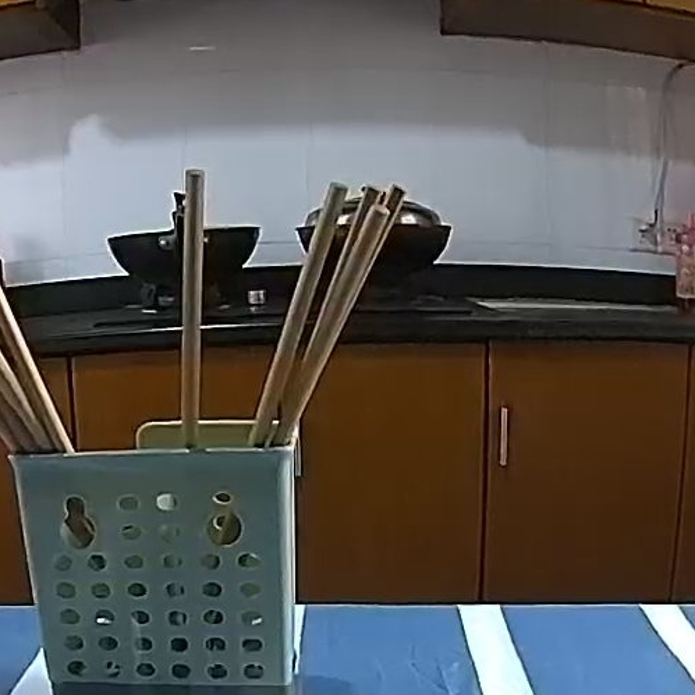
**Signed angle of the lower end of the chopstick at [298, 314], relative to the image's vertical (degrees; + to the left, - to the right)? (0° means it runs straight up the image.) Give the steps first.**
Ends: lower [256, 445]; upper [341, 183]
Result: 18

